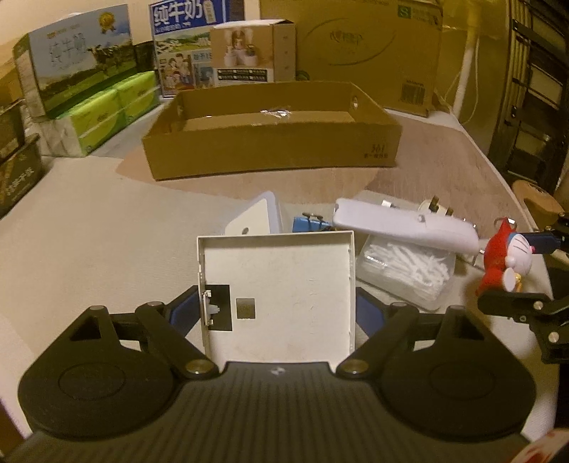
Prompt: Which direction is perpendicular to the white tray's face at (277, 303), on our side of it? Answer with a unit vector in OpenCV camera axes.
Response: (-0.02, -0.18, -0.98)

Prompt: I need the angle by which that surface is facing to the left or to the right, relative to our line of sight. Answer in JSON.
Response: {"direction": "left", "degrees": 3}

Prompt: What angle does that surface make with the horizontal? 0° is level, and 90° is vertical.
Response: 33°

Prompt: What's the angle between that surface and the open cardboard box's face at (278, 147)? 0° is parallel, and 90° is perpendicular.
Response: 58°

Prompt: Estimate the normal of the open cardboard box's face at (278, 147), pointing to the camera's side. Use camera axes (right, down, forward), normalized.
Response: (0.11, 0.73, -0.67)

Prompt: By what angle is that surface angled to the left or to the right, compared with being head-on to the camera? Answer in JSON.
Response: {"direction": "right", "degrees": 6}

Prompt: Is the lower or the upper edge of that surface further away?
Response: the lower edge

